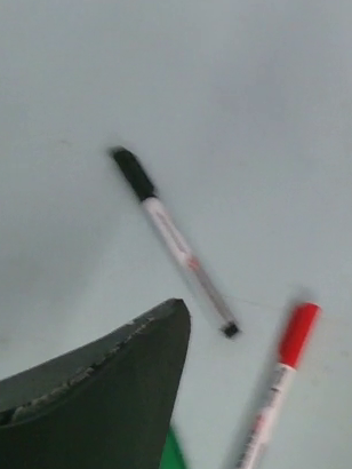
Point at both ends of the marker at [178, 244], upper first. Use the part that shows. [114, 147] and [237, 334]
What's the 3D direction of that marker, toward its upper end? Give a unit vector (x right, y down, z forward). [-0.50, -0.79, 0.35]
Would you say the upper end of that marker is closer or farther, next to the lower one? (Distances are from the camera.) farther
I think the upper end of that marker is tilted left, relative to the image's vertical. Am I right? yep
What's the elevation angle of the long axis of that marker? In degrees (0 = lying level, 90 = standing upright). 0°
